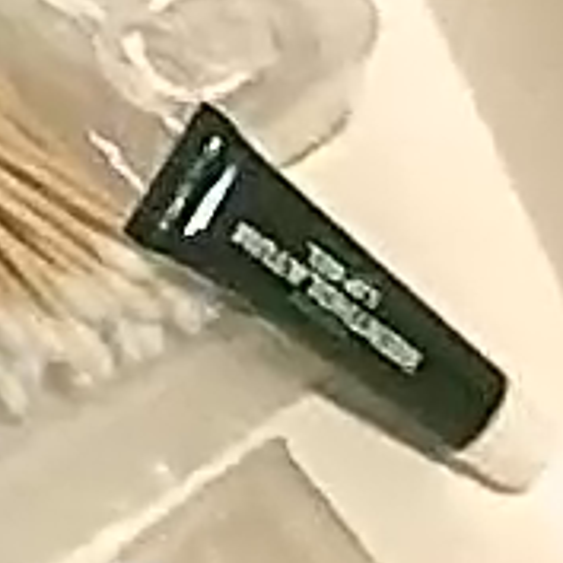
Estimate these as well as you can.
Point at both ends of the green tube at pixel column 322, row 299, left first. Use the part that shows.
column 153, row 162 and column 487, row 439
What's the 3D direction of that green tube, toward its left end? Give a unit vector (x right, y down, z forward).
x=-0.75, y=-0.59, z=-0.29
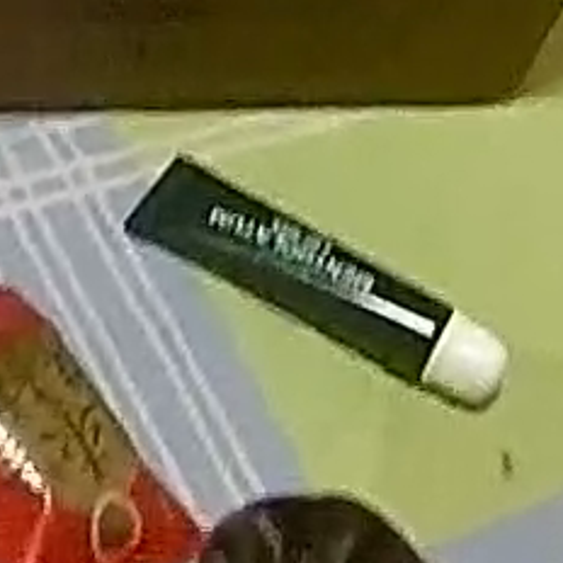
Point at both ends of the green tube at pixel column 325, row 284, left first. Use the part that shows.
column 144, row 184 and column 503, row 386
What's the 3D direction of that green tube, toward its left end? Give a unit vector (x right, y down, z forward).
x=-0.86, y=-0.48, z=0.16
